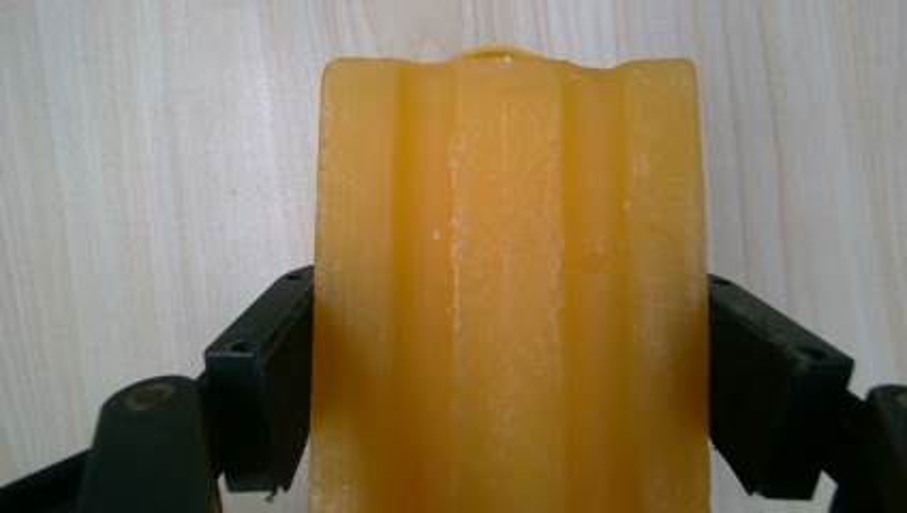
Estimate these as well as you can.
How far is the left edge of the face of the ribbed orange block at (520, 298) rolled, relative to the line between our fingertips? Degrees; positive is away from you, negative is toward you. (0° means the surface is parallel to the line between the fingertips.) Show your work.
Normal (right, down, forward): [-0.03, -0.06, -1.00]
Line between the fingertips: [1.00, 0.01, 0.01]
Result: 2
